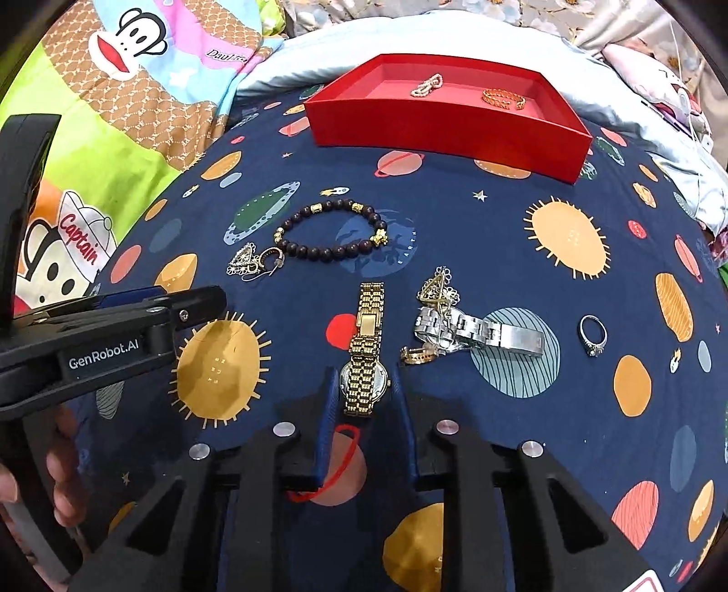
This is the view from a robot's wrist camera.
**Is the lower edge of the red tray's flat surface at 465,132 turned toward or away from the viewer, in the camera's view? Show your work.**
Normal (right, down, forward): x=-0.31, y=0.84, z=-0.44
Result: Away from the viewer.

